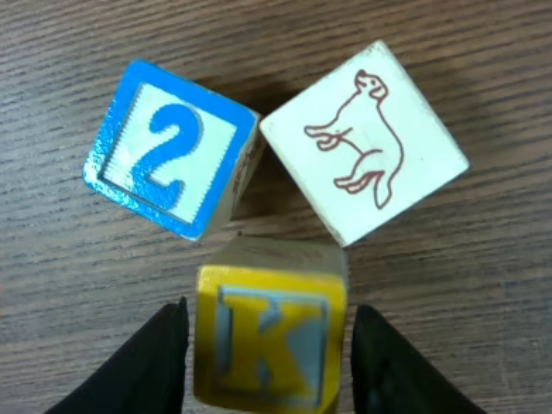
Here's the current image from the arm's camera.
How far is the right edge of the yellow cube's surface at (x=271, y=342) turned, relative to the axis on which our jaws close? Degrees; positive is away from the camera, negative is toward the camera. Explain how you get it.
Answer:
Normal (right, down, forward): x=-0.14, y=0.09, z=-0.99
Line between the fingertips: x=1.00, y=0.01, z=0.01
Result: -9
